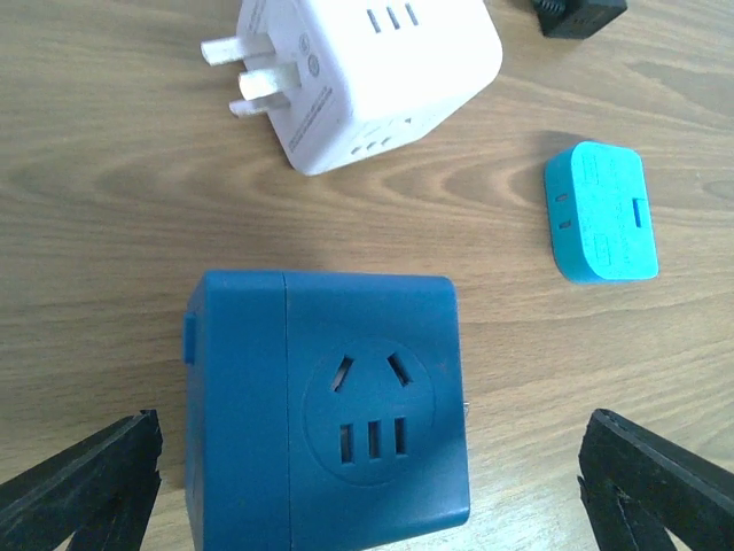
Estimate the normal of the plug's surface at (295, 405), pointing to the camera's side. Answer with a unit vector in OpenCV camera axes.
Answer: x=0.42, y=-0.16, z=-0.90
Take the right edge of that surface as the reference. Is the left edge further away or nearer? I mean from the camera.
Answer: nearer
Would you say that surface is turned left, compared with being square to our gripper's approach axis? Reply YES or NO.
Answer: NO
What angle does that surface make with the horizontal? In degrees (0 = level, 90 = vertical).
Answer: 0 deg
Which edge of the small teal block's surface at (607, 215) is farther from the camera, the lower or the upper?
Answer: the upper edge
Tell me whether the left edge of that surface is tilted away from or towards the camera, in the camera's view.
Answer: towards the camera
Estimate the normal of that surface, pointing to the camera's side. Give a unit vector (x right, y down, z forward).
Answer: x=0.42, y=-0.15, z=-0.89
